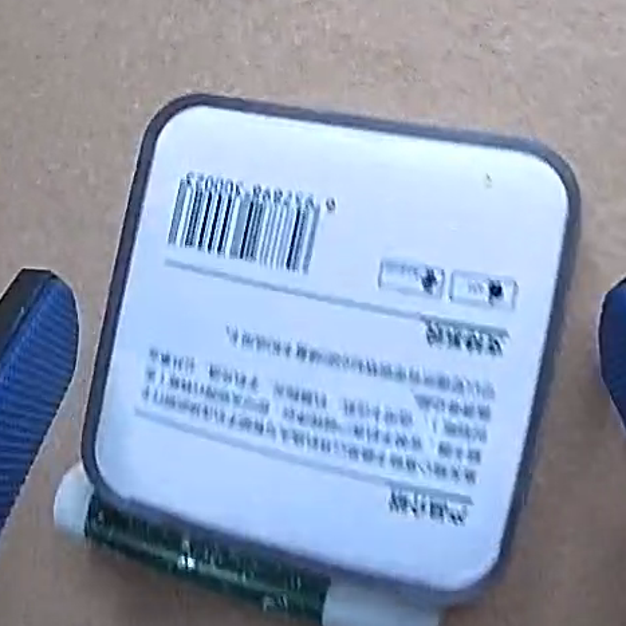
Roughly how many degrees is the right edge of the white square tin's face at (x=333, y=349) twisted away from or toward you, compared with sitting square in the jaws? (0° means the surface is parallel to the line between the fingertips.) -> Toward by 15 degrees
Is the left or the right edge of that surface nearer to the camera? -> Right
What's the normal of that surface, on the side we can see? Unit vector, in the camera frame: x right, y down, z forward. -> (-0.29, 0.01, -0.96)
